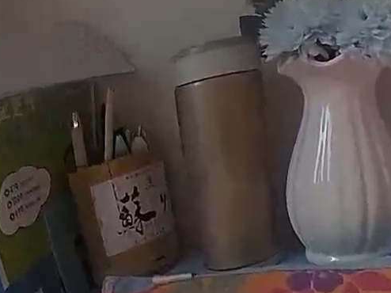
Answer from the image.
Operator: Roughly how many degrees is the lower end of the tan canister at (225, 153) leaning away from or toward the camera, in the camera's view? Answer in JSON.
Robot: {"direction": "away", "degrees": 9}
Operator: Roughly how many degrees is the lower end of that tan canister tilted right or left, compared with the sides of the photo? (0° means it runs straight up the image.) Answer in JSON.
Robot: {"direction": "right", "degrees": 9}
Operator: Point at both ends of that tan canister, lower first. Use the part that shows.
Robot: (246, 266) and (212, 41)
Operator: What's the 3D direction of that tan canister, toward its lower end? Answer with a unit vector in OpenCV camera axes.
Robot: [0.22, 0.97, 0.11]
